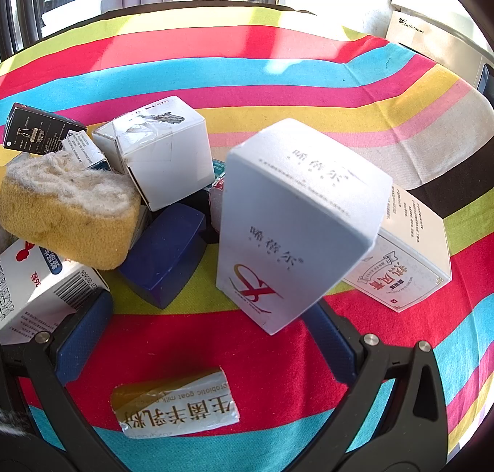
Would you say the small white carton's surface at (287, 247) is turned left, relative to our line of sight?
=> yes
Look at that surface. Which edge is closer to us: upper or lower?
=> upper
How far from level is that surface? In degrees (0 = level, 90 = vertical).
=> 88 deg
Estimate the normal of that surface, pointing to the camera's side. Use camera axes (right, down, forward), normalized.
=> (-0.61, 0.57, -0.54)
